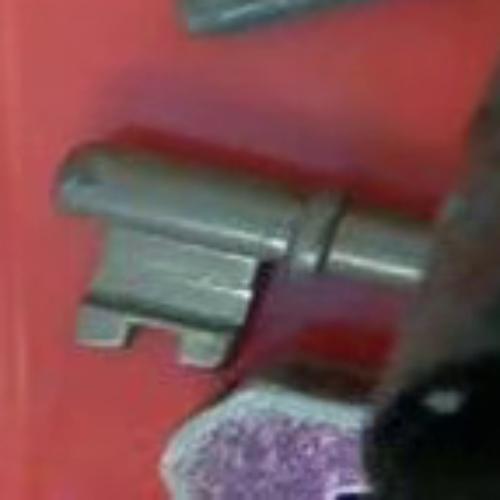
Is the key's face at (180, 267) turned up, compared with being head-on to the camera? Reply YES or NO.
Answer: NO
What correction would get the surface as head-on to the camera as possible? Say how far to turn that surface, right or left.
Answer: Turn it 25 degrees right.
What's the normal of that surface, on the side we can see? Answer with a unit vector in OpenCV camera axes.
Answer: x=-0.36, y=0.35, z=-0.86
